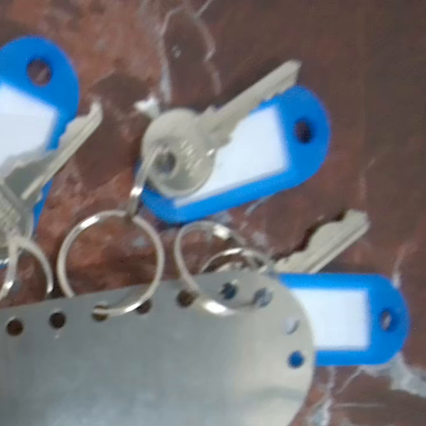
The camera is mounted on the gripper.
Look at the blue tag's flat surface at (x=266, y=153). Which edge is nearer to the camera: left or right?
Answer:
left
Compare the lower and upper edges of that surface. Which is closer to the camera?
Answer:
lower
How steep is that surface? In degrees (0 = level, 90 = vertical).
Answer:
1 degree
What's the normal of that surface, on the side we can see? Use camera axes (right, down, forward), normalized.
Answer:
x=0.59, y=-0.15, z=-0.79
